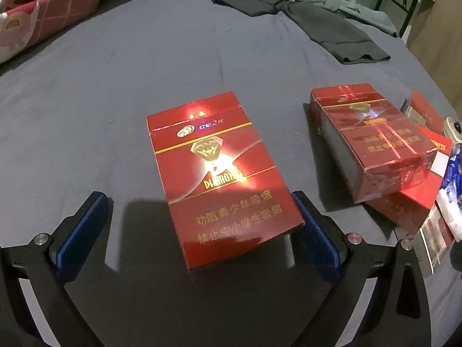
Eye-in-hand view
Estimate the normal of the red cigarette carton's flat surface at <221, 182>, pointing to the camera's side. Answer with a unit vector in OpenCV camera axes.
[0.00, -0.47, -0.88]
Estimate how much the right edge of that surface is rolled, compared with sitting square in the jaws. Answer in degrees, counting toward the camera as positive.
8
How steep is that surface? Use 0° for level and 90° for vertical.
8°
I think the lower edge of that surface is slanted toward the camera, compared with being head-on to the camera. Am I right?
Yes
